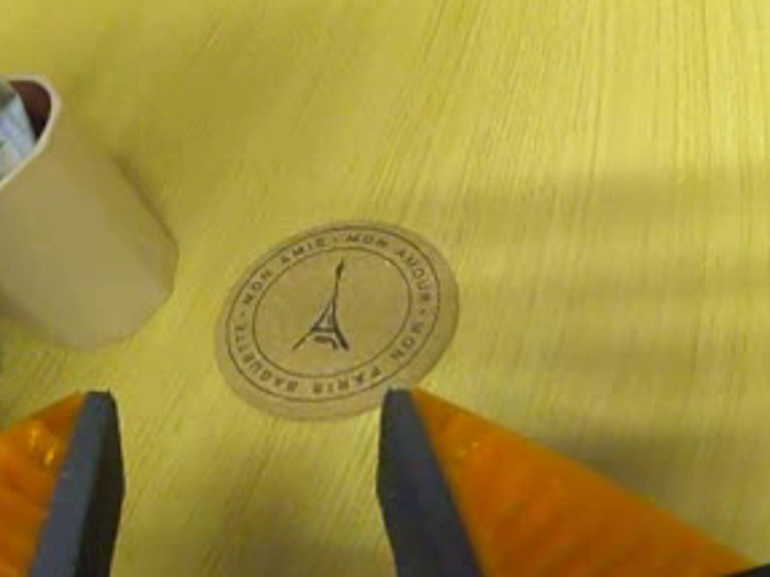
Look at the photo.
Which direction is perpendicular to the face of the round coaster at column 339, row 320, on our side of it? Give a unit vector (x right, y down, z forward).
(-0.31, -0.50, -0.81)

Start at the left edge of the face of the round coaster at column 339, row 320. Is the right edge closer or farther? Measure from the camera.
closer

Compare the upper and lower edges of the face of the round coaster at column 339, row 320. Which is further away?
the upper edge

